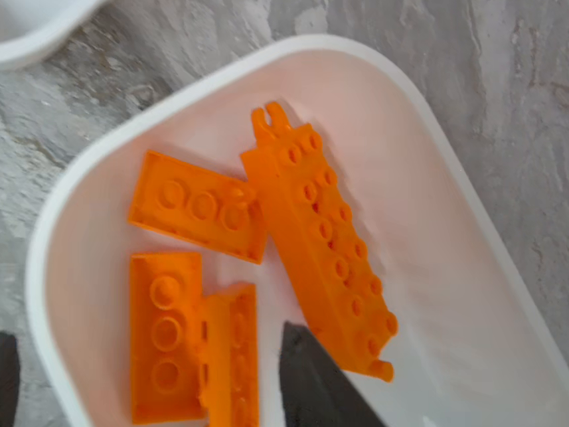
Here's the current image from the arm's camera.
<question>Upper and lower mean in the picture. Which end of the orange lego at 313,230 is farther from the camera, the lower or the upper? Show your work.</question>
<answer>Ends: lower 374,384; upper 264,105
Axis, upper to lower (right, down, forward): (0.35, 0.90, 0.25)
Result: Lower.</answer>
